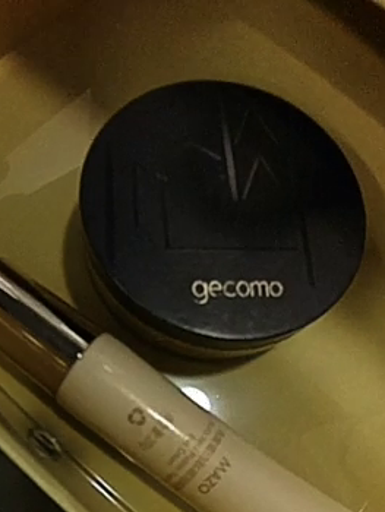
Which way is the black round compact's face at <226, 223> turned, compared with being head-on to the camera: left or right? right
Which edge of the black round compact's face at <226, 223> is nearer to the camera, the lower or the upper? lower
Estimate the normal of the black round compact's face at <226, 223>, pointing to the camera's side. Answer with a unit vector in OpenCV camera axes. [0.13, -0.35, -0.93]
